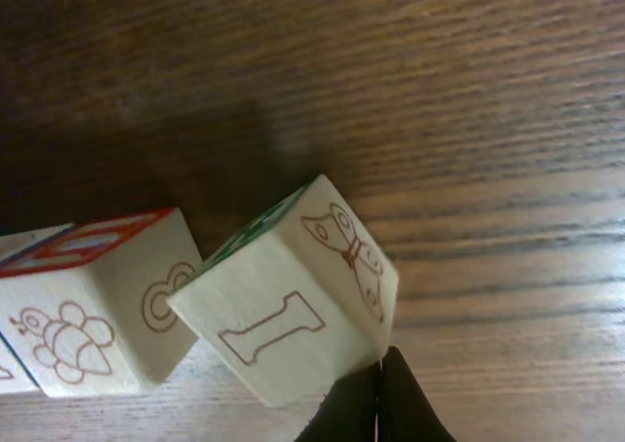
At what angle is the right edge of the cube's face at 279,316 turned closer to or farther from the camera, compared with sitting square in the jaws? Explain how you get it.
Normal (right, down, forward): x=-0.25, y=0.34, z=-0.91
Line between the fingertips: x=0.99, y=0.01, z=-0.16
Result: 6° closer
